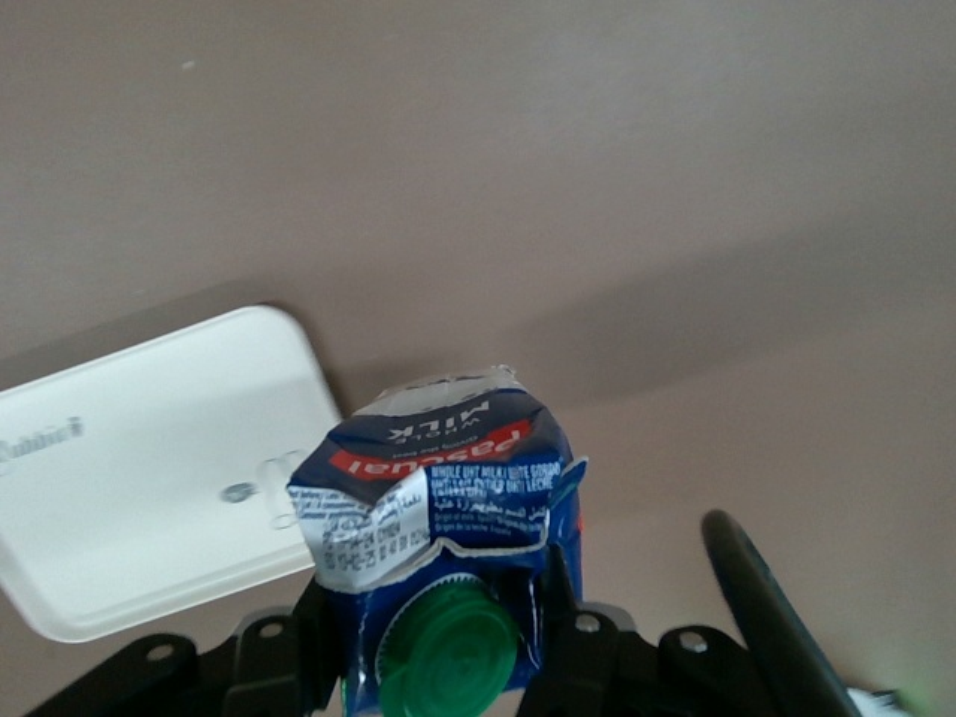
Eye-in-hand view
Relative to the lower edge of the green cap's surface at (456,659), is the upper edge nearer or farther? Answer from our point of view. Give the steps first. Normal (right, down, forward): (0.28, 0.16, -0.95)
Result: Nearer
